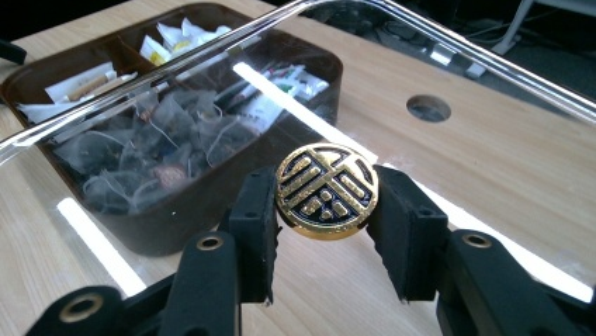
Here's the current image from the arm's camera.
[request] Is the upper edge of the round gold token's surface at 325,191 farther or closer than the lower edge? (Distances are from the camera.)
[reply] Farther
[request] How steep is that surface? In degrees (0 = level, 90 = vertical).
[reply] 13°
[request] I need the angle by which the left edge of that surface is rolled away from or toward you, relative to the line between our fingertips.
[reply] Away from me by 8°
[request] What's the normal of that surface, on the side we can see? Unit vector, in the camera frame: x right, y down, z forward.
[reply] x=-0.14, y=-0.48, z=-0.87
